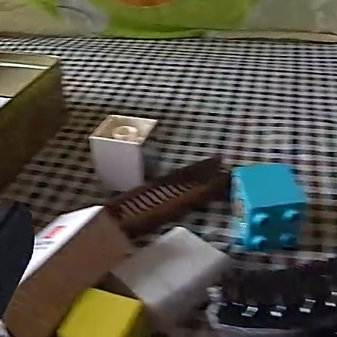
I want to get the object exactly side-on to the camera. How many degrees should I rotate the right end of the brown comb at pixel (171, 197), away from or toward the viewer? turn it toward the viewer by 24°
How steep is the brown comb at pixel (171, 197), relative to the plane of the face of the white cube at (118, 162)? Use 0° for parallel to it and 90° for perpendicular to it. 52°
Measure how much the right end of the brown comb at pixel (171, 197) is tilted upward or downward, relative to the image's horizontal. up by 26°
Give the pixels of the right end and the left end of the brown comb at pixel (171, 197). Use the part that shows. (228, 169) and (113, 225)
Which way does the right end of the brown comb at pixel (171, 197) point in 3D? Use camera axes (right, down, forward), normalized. (0.82, -0.38, 0.42)
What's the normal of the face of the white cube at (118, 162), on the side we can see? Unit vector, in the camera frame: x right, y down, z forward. (-0.31, 0.51, -0.80)
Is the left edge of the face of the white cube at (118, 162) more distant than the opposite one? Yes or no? yes
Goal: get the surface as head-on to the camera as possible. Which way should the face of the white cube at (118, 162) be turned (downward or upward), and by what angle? turn it up by 33°
